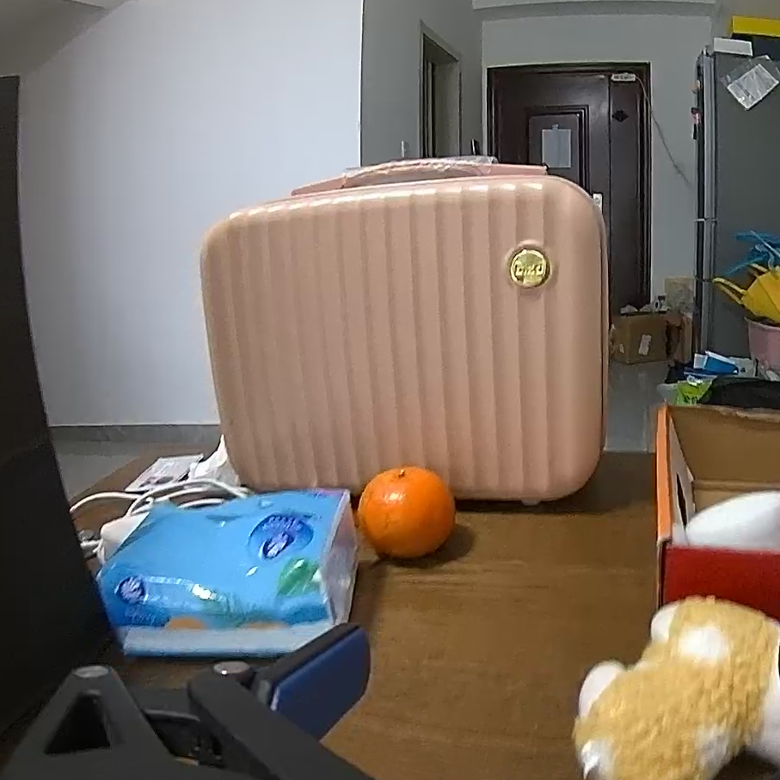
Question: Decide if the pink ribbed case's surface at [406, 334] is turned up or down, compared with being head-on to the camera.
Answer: Down

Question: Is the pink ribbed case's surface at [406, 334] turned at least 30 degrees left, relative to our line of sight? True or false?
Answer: False

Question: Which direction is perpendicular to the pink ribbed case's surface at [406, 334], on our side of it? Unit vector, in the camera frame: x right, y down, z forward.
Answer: [-0.31, 0.26, -0.91]

